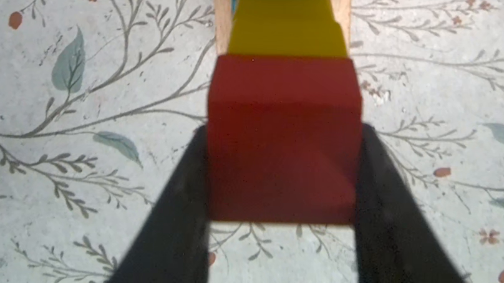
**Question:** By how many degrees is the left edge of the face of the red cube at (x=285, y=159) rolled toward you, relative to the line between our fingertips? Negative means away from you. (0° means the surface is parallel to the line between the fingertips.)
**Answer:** -1

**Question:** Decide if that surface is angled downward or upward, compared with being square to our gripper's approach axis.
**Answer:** Up.

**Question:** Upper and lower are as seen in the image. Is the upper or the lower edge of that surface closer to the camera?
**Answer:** Upper.

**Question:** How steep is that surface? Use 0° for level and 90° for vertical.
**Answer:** 2°.

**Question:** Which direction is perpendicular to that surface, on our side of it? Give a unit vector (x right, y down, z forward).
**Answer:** x=-0.07, y=0.64, z=-0.77

